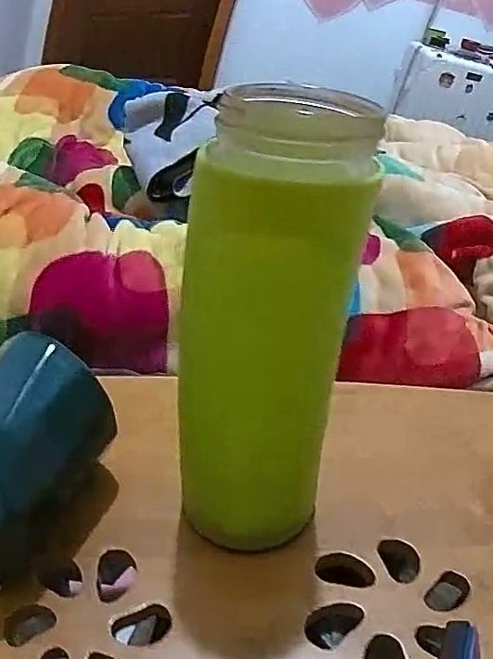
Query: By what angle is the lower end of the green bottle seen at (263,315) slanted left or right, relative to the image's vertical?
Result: Left by 9 deg.
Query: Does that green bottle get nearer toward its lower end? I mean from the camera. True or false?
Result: False.
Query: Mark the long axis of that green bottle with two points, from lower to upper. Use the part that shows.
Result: (241,549) and (318,87)
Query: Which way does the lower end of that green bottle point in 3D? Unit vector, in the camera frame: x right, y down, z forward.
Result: (-0.09, 0.85, 0.52)
